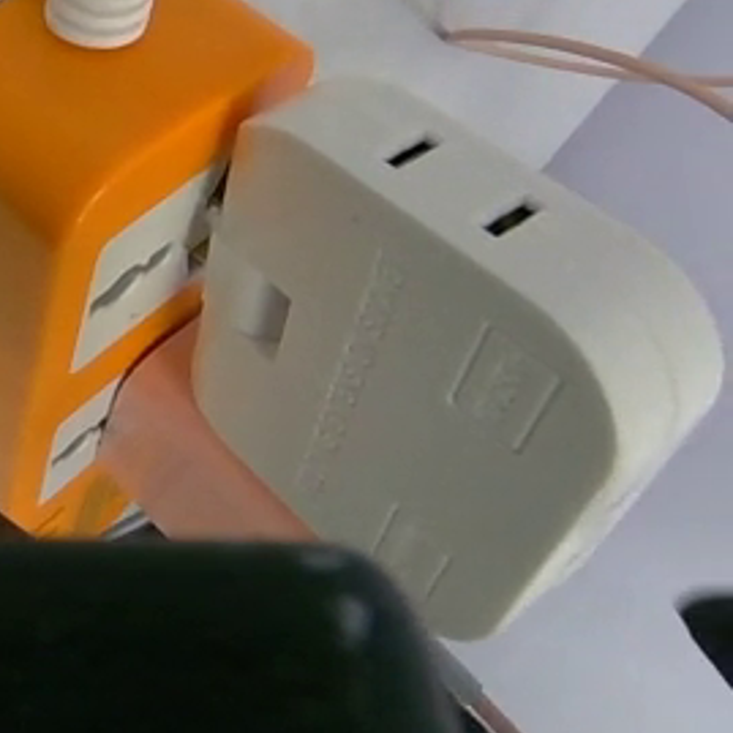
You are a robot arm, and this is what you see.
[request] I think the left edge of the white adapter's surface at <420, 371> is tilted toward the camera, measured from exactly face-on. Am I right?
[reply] No.
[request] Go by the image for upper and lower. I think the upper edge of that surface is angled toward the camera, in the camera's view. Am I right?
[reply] Yes.
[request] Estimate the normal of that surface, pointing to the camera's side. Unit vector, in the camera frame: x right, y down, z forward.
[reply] x=-0.65, y=0.46, z=-0.61
